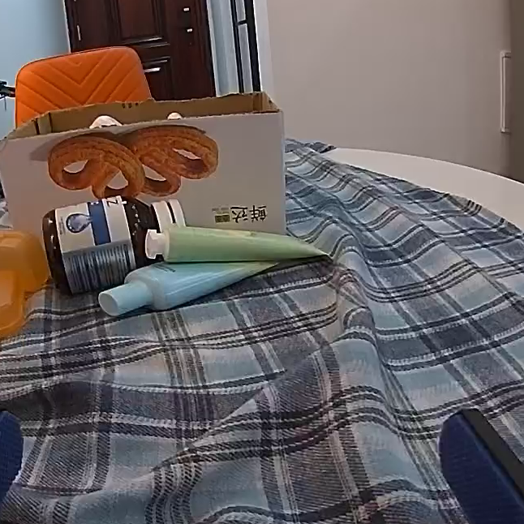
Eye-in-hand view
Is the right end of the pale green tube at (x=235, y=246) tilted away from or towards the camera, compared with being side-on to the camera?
away
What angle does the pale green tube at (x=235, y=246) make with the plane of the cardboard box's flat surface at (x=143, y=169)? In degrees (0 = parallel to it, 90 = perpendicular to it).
15 degrees
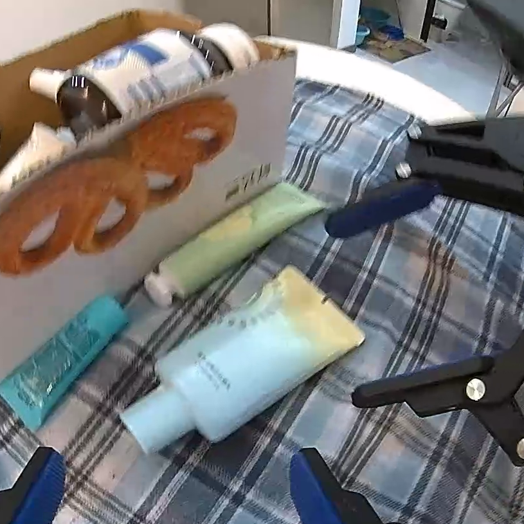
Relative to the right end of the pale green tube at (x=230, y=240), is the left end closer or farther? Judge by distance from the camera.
closer
